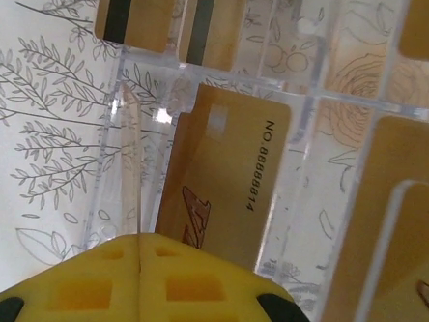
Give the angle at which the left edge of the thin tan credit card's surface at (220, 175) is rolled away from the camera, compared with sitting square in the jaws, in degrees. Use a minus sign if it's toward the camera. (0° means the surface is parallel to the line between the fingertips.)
61
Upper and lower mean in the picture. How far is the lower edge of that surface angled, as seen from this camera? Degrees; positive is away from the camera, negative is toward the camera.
-1
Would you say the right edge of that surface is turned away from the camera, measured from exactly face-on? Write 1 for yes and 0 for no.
0
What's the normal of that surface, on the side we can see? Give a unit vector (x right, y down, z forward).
(-0.76, -0.03, -0.64)
